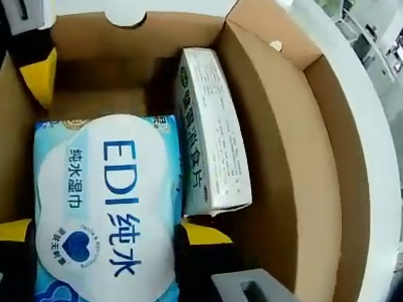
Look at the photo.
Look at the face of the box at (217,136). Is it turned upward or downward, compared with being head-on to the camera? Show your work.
Normal (right, down, forward): x=0.31, y=-0.33, z=-0.89
Result: Upward
